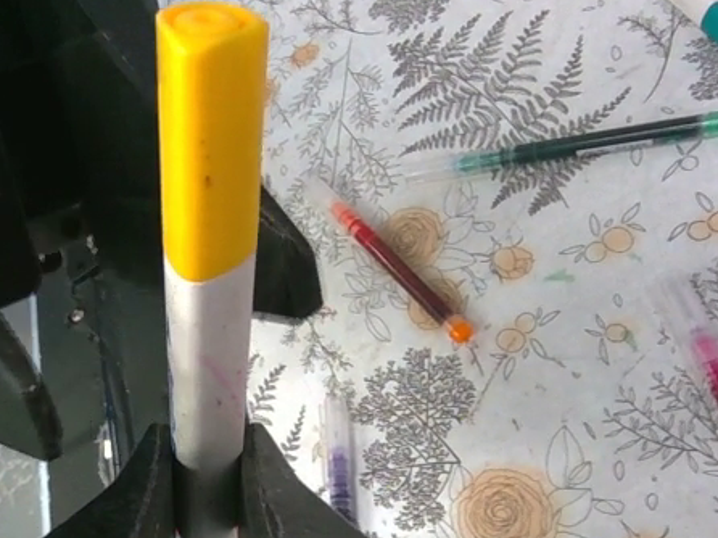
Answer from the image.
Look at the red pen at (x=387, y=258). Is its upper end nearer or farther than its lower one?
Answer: Farther
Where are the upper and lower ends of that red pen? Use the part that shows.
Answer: (x=306, y=177) and (x=469, y=340)
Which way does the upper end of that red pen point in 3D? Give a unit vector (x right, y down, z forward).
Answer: (-0.52, -0.56, 0.65)
